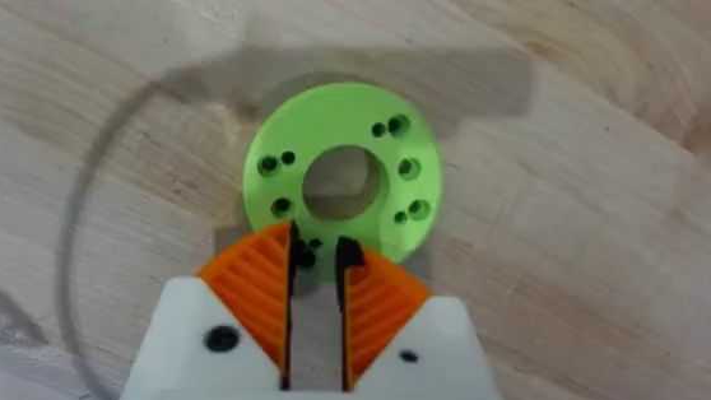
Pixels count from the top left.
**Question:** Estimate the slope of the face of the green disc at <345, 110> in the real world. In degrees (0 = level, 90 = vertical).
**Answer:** 3°

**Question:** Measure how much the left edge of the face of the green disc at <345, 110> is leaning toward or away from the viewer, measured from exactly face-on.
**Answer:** toward by 10°

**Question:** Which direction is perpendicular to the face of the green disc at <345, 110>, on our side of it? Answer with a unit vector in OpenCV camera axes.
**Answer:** [0.19, 0.24, -0.95]

